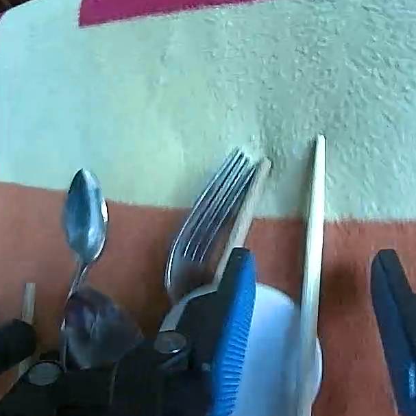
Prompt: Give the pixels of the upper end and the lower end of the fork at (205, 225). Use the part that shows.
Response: (245, 152) and (167, 299)

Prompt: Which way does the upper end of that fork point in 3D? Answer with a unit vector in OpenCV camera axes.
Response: (0.46, -0.85, 0.27)

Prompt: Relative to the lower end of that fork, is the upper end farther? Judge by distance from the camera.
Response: Yep

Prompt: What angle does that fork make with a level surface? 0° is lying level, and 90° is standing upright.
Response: 9°

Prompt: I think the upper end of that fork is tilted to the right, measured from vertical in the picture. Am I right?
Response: Yep

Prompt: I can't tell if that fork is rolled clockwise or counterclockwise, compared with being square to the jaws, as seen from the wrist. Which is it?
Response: CW

